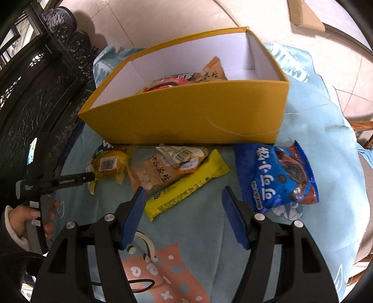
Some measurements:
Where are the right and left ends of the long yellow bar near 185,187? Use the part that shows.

224,159 and 144,213

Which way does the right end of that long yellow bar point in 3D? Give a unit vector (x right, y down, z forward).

(0.82, -0.57, 0.06)

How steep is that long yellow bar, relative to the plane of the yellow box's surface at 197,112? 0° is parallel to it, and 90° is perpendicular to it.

44°.

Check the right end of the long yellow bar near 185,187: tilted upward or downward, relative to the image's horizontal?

Upward.

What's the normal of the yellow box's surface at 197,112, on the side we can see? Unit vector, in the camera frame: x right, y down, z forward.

(-0.21, 0.87, -0.44)

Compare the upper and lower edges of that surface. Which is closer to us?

The upper edge.

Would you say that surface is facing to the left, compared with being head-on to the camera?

Yes.

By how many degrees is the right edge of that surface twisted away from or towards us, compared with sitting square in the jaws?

12° towards us.

